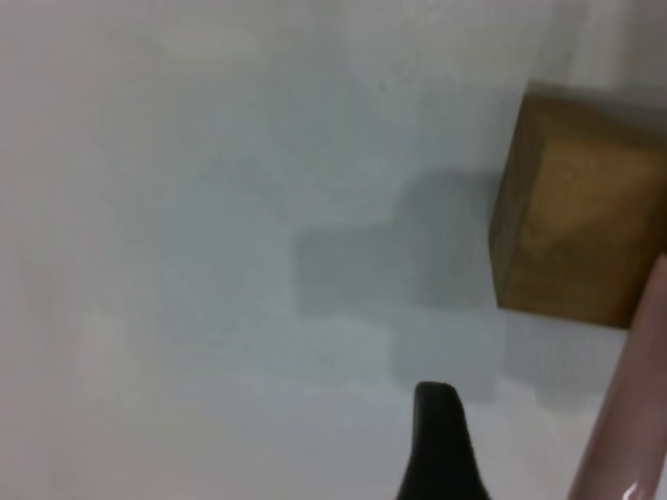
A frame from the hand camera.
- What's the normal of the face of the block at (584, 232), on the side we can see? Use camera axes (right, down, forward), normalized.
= (-0.19, 0.39, -0.90)
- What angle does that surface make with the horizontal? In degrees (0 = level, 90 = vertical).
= 3°
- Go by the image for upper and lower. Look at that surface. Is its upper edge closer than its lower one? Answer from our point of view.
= yes
